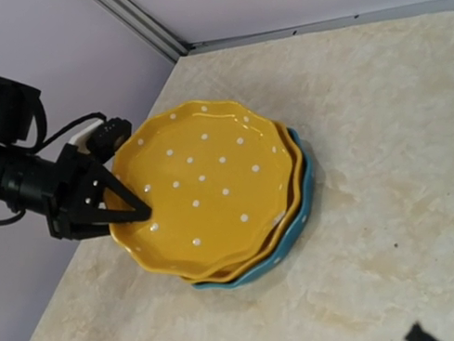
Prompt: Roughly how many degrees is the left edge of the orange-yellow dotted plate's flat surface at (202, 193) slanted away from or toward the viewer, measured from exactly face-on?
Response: 18 deg away from the viewer

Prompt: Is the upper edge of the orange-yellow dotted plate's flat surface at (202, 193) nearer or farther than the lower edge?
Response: Farther

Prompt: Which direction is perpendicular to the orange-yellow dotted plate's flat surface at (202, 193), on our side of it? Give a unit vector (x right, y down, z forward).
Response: x=-0.24, y=-0.42, z=-0.87

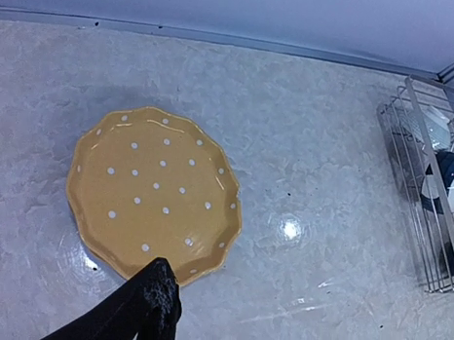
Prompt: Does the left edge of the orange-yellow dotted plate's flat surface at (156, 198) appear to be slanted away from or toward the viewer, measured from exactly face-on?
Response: Toward the viewer

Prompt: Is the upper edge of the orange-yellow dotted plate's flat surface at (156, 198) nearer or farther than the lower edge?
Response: Farther

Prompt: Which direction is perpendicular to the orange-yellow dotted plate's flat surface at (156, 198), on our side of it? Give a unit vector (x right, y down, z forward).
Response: x=0.49, y=-0.36, z=-0.80

